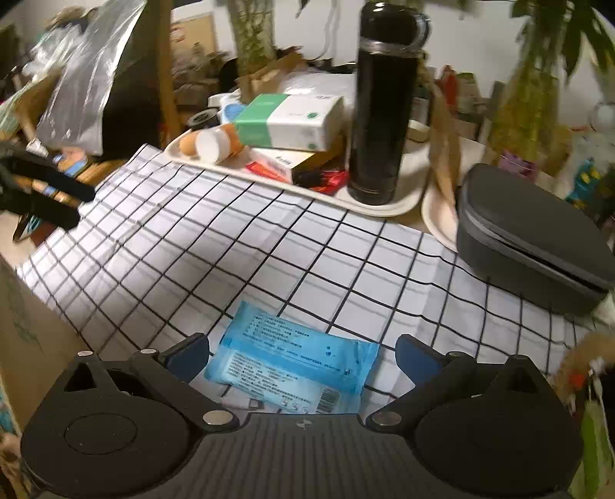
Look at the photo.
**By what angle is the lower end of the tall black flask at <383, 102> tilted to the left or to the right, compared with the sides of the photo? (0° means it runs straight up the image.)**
left by 8°

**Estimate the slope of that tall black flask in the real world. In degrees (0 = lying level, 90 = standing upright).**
87°

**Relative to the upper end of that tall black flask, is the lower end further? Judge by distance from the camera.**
yes

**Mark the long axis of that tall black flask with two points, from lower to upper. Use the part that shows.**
<366, 203> and <395, 4>

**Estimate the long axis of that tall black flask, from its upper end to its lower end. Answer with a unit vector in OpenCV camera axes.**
x=0.00, y=0.62, z=0.78

